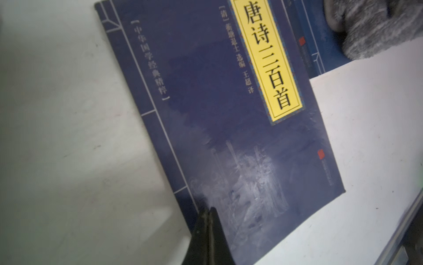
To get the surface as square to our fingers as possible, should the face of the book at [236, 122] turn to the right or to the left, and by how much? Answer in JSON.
{"turn": "left", "degrees": 19}
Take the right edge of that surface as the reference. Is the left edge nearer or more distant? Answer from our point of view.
nearer
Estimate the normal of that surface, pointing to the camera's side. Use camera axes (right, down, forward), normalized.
[0.30, -0.01, -0.95]
